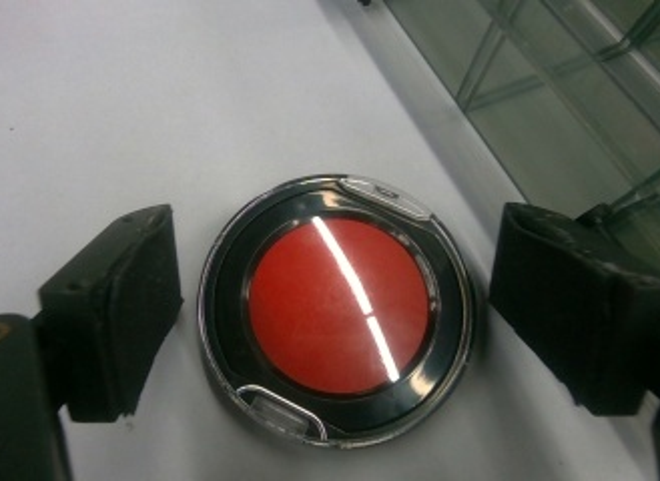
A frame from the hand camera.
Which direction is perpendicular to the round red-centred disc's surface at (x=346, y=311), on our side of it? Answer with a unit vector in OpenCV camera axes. (0.04, -0.33, -0.94)
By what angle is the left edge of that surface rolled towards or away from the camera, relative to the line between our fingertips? 1° away
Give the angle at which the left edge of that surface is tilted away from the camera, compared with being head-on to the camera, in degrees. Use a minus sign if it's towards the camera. -5
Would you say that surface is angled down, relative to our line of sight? Nope
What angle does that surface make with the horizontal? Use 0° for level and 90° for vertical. 3°
